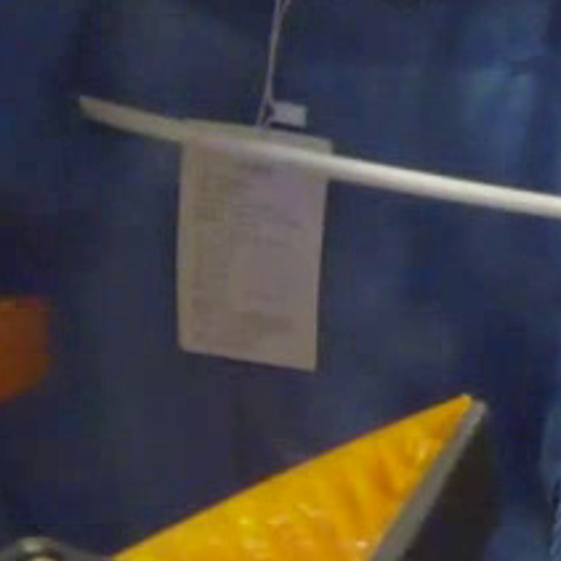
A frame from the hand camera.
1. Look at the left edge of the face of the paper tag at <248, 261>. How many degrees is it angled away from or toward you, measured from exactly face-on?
7 degrees away from me.
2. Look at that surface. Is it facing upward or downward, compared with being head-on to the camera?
Downward.
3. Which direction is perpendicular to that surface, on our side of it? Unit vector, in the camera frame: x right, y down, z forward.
x=-0.07, y=0.38, z=-0.92
